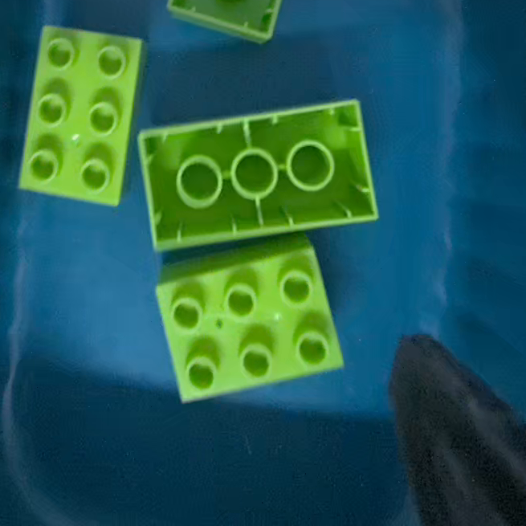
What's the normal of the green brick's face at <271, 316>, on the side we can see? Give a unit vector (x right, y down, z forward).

(0.09, 0.31, -0.95)

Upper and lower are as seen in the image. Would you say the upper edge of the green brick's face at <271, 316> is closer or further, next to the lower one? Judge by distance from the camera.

closer

